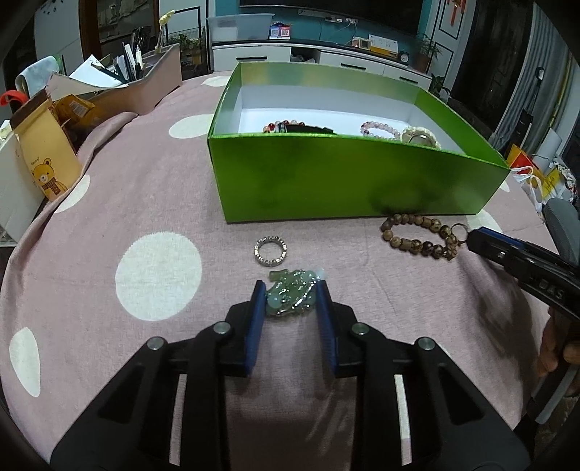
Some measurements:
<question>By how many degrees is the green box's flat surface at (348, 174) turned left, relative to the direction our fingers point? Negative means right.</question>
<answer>-8</answer>
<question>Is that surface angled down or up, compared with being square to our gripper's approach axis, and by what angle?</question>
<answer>40 degrees down</answer>
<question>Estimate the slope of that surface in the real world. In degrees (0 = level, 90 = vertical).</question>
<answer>90 degrees</answer>
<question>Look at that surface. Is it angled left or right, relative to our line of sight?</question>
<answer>right</answer>
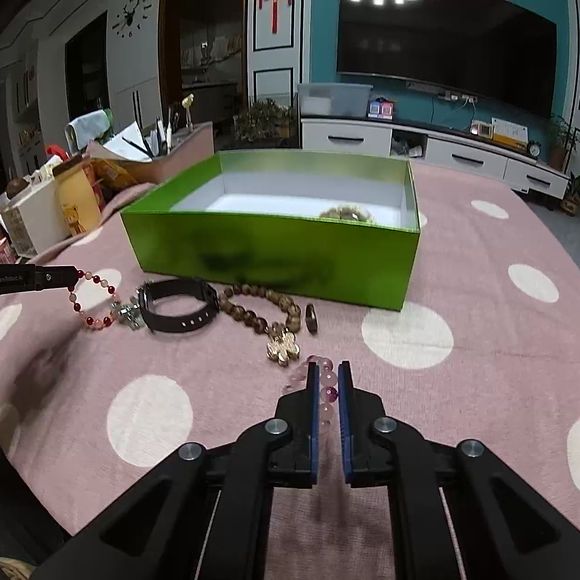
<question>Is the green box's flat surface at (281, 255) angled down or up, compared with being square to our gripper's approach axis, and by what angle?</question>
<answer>28 degrees down</answer>
